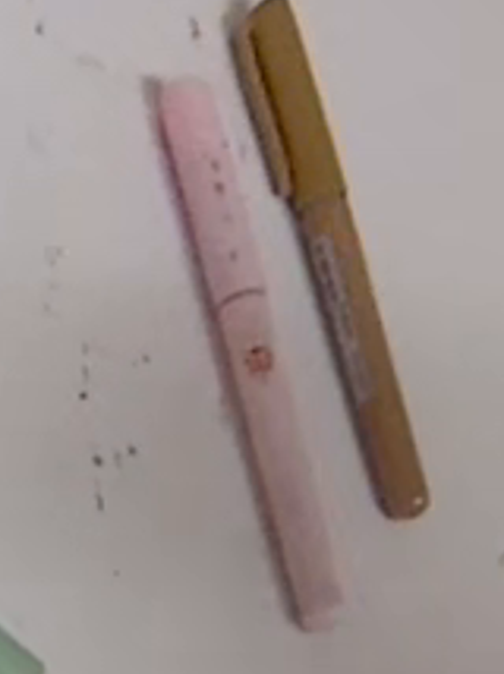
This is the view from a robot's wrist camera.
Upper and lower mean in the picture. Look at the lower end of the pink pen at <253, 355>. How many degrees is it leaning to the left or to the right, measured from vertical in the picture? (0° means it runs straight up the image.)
14 degrees right
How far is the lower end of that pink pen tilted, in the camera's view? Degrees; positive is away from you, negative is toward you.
-28
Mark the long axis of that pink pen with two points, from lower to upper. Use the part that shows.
<322, 628> and <181, 71>
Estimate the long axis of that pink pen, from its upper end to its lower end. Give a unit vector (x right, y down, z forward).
x=0.26, y=0.84, z=-0.47
